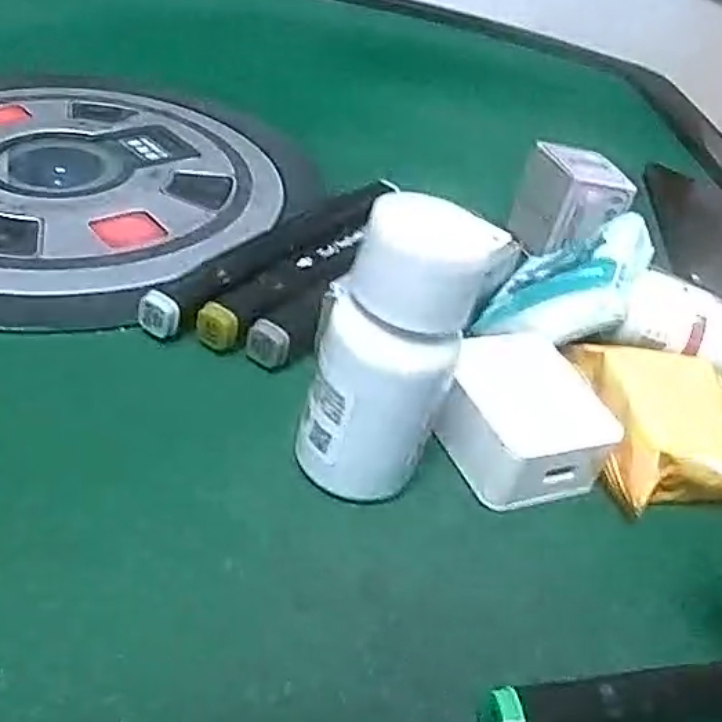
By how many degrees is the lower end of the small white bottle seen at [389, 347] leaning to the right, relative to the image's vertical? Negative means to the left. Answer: -18
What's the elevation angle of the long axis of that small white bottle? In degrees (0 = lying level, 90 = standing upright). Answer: 82 degrees.
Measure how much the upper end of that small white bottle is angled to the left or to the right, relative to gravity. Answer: 1 degree to the left.
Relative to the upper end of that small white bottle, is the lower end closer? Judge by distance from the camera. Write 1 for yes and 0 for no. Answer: 0
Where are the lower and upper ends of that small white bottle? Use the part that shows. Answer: [342, 497] and [437, 197]
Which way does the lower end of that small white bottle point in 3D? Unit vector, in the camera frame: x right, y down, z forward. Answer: x=-0.25, y=0.84, z=0.48
